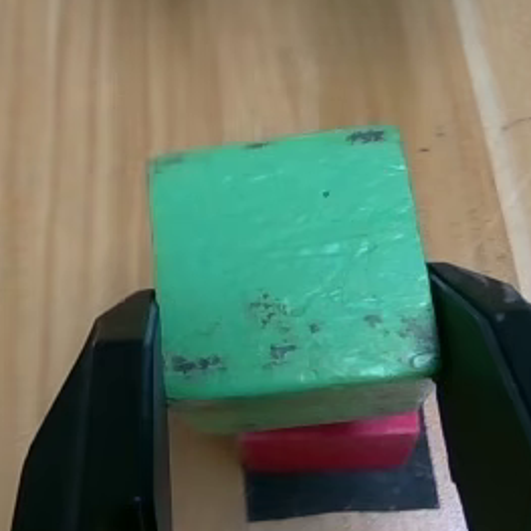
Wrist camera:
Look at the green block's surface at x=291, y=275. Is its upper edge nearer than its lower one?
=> no
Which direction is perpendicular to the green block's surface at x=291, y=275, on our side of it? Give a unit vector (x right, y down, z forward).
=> (-0.02, -0.30, -0.95)
